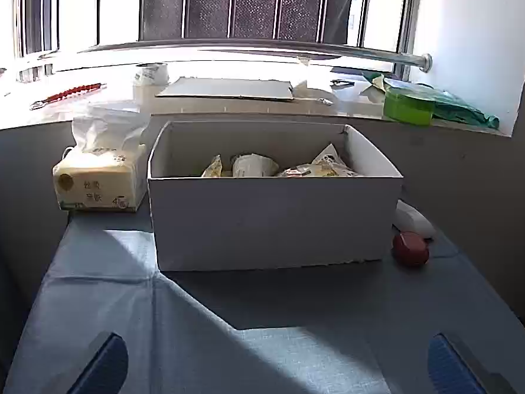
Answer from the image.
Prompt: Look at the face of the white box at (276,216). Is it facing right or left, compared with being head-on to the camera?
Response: Right.

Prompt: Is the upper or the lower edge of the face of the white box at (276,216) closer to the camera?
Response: Upper.

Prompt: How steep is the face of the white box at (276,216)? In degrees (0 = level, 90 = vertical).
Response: 90°.

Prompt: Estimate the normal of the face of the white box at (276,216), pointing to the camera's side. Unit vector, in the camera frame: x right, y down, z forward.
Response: x=0.15, y=0.47, z=-0.87

